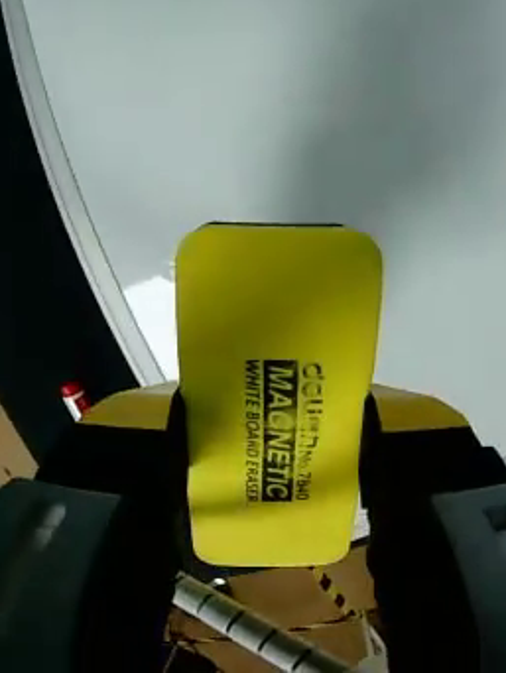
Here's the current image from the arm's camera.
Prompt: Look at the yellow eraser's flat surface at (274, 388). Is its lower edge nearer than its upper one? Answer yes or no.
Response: no

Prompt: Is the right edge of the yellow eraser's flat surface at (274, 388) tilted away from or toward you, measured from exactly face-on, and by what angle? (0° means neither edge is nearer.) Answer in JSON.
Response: {"direction": "none", "degrees": 0}

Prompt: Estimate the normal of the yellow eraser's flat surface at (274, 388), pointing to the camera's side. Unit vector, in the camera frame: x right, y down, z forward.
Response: x=-0.05, y=0.25, z=-0.97

